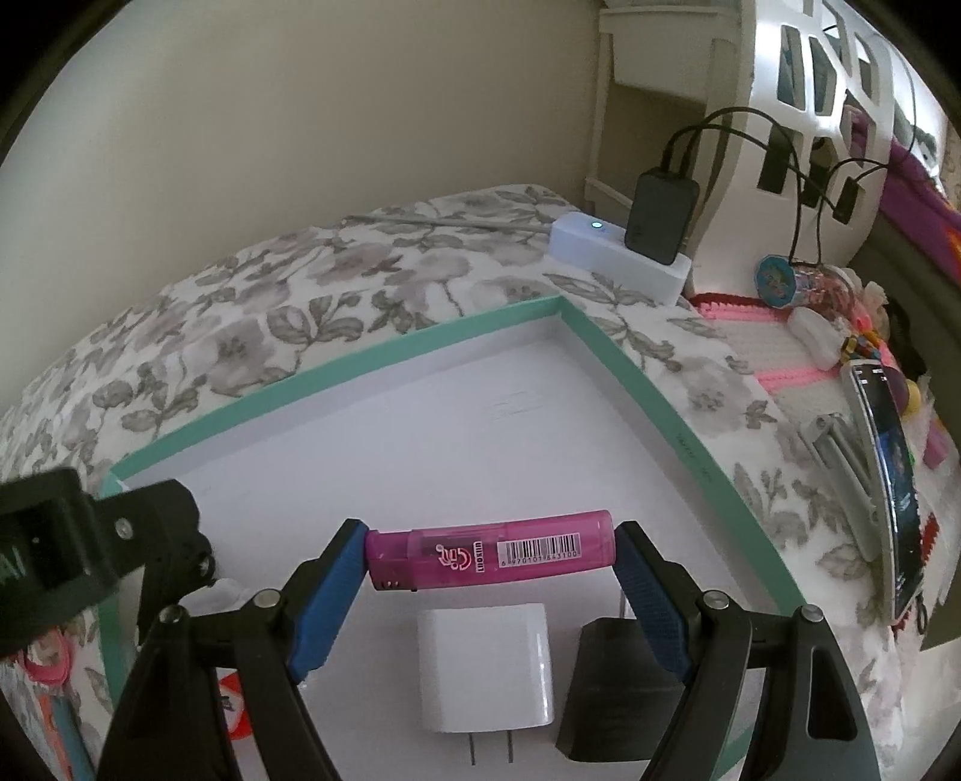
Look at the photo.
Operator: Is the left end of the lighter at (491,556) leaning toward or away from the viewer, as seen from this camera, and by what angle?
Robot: away from the viewer by 2°
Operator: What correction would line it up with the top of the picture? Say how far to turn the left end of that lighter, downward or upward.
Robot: turn it upward by 6°
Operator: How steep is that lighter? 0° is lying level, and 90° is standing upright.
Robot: 4°
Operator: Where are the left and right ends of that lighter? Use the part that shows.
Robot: (365,563) and (615,538)
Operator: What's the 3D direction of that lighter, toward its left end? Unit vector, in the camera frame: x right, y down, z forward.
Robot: [-0.99, 0.11, 0.01]
